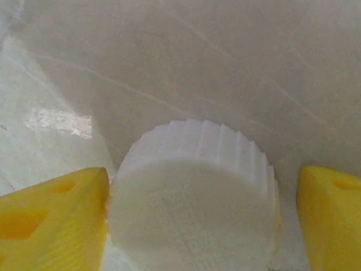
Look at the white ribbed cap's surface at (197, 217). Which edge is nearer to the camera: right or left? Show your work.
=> Normal (right, down, forward): [-0.15, 0.49, -0.86]
Result: the right edge
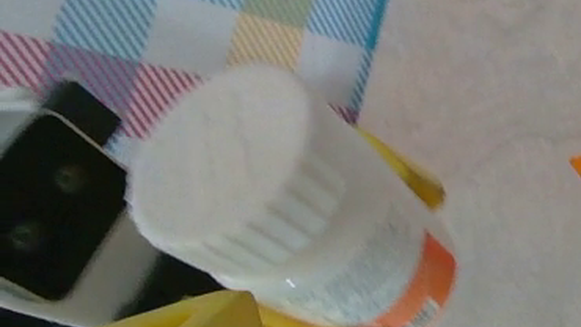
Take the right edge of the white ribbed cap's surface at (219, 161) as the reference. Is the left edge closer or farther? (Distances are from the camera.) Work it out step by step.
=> Normal (right, down, forward): [-0.51, -0.44, -0.74]
Result: farther
